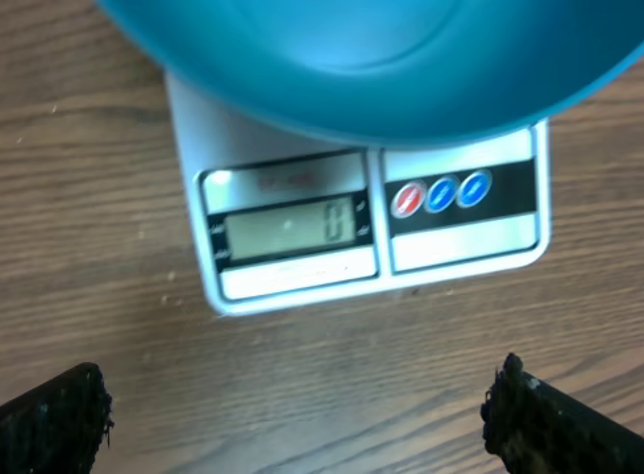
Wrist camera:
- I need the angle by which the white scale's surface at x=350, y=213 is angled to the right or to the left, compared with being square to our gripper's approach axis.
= to the right by 5°
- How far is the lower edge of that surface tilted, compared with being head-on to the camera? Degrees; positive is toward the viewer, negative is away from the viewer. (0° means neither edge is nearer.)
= -7
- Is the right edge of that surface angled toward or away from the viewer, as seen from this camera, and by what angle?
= away from the viewer by 11°
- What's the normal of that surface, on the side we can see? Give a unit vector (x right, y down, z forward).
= (0.12, 0.18, -0.98)
